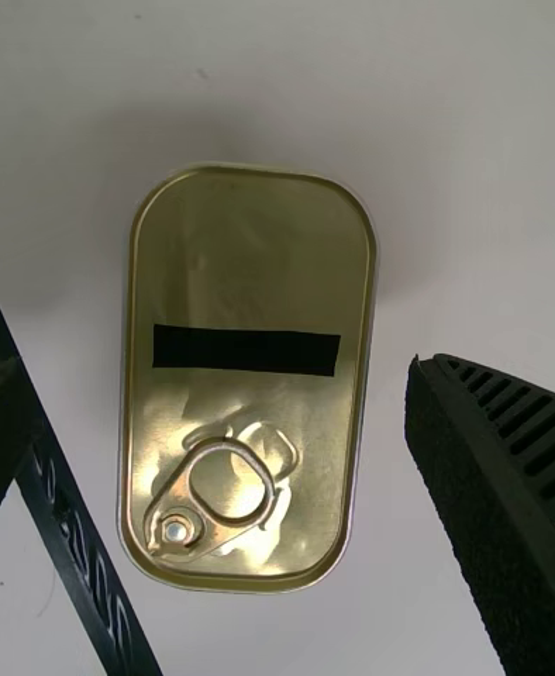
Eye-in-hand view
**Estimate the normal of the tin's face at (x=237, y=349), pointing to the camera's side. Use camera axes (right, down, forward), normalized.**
x=0.05, y=0.17, z=-0.98

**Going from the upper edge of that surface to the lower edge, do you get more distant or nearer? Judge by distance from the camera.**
more distant

